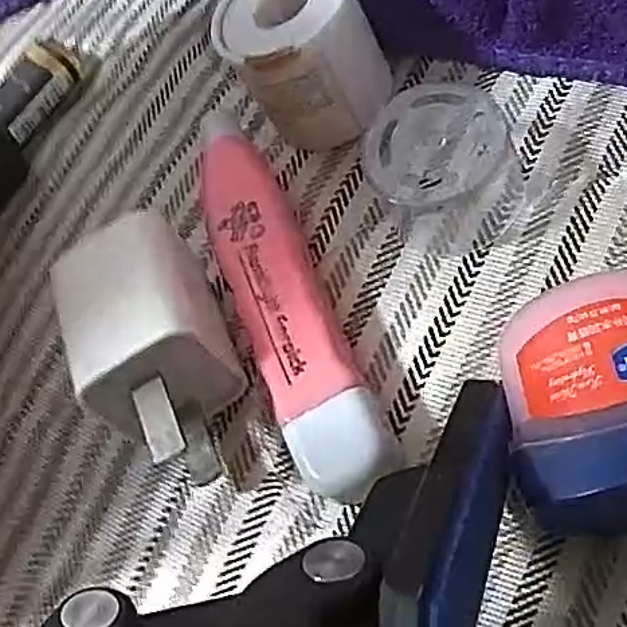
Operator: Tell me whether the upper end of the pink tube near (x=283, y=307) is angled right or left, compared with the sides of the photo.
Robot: Left.
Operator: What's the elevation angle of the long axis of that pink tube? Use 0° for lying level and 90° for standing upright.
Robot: 1 degree.
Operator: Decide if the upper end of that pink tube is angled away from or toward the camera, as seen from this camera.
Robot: Away from the camera.
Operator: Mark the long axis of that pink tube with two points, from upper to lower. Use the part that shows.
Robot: (x=213, y=114) and (x=368, y=495)
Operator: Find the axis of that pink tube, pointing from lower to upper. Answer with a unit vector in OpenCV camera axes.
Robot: (-0.33, -0.76, 0.56)
